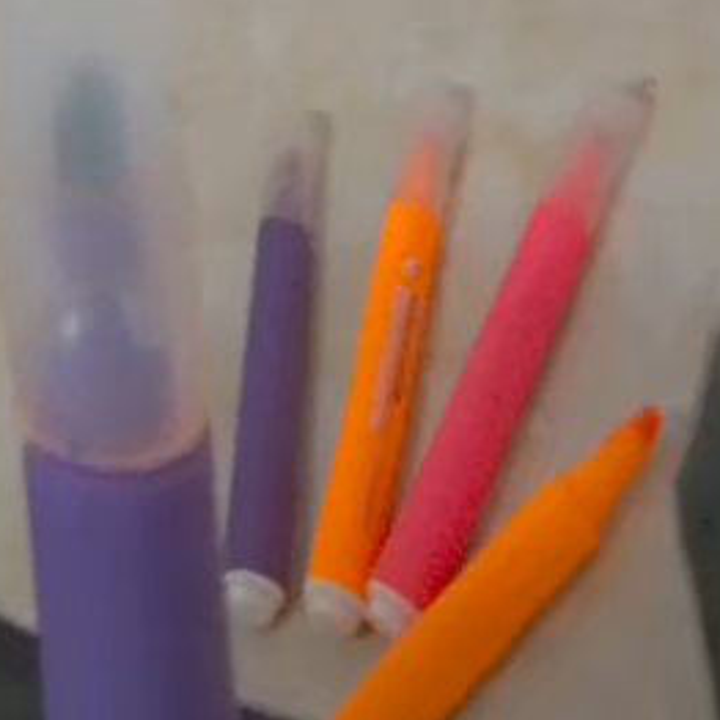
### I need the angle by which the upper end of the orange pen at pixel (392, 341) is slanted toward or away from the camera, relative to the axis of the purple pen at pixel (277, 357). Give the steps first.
Ends: upper (447, 82); lower (331, 626)
Axis, lower to upper (right, down, forward): x=0.24, y=-0.81, z=0.53
Other ends: upper (298, 110); lower (254, 629)
Other axis, lower to upper: x=0.06, y=-0.78, z=0.62
Result: 6° toward.

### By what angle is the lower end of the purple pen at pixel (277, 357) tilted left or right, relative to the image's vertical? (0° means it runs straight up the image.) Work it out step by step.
Ends: lower (254, 629); upper (298, 110)
Result: 5° left.

